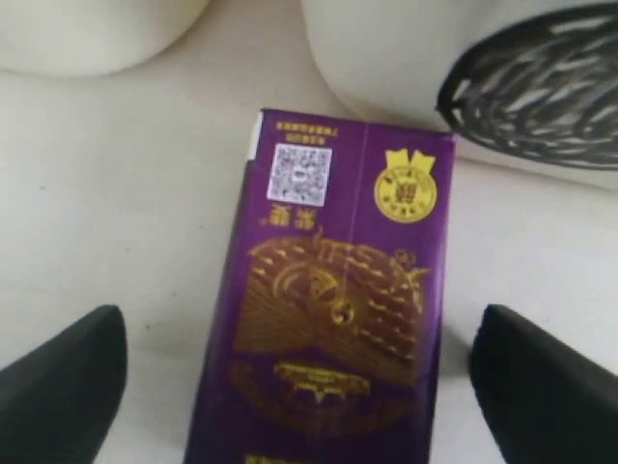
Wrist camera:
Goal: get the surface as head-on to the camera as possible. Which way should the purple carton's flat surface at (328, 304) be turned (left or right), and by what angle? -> turn it 1 degree right
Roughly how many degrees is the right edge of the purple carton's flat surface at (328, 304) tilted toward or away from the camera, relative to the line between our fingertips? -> 5 degrees toward the camera
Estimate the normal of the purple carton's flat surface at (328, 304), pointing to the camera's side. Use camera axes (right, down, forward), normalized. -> (-0.06, -0.18, -0.98)
